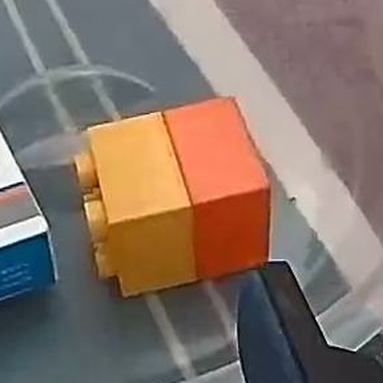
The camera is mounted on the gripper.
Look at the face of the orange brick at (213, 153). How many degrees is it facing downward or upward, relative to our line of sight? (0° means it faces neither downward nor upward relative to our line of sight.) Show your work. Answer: Normal (right, down, forward): x=-0.04, y=-0.60, z=-0.80
Result: 40° upward
